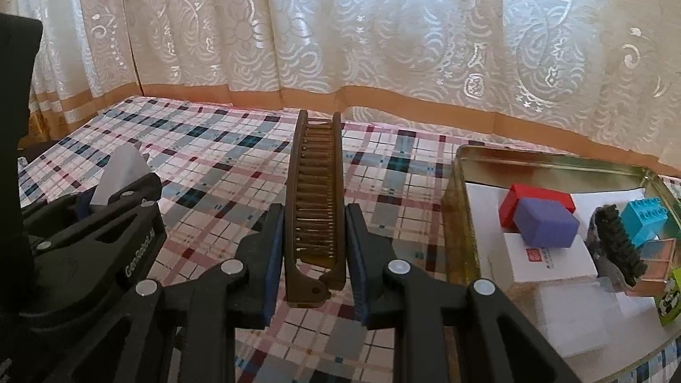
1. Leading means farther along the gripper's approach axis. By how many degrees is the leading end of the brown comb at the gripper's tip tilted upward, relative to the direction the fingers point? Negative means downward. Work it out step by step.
Ends: upper (319,111); lower (312,307)
Axis, lower to upper (right, down, forward): x=-0.02, y=-0.86, z=0.51
Fingers: x=-0.09, y=-0.43, z=0.90
Result: 34
